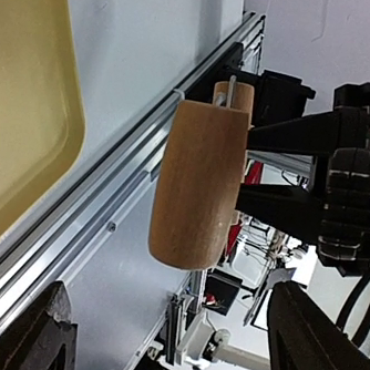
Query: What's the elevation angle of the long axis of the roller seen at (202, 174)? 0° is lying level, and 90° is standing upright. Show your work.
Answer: Ends: upper (220, 79); lower (183, 269)
Axis, lower to upper (right, down, forward): x=0.19, y=-0.97, z=-0.15
Up: x=0.89, y=0.34, z=-0.31
Result: 7°
